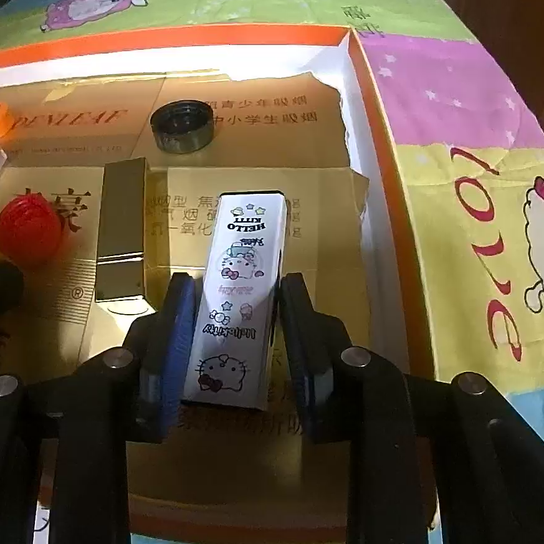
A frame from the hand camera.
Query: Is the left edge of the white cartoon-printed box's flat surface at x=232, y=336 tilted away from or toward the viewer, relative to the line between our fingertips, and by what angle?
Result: Away from the viewer by 3 degrees.
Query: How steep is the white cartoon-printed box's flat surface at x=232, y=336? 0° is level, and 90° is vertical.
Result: 9 degrees.
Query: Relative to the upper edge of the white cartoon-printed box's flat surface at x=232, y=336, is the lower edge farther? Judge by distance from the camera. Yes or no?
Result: No.
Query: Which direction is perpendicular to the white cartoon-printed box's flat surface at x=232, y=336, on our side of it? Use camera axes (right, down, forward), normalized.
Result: x=0.03, y=-0.32, z=-0.95
